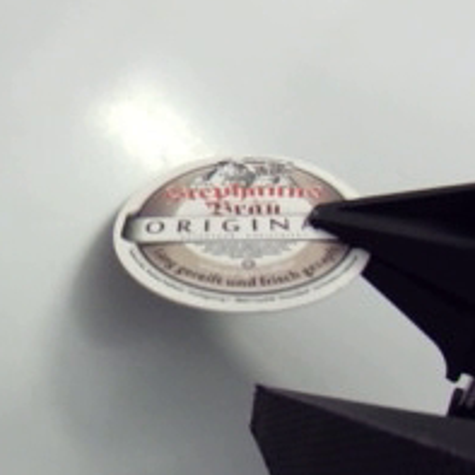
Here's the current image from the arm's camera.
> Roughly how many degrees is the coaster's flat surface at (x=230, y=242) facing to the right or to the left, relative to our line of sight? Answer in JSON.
{"direction": "right", "degrees": 2}
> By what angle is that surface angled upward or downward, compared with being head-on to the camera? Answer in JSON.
{"direction": "up", "degrees": 31}
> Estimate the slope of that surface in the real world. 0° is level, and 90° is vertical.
32°
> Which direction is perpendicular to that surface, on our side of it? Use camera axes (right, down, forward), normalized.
[0.04, -0.52, -0.85]
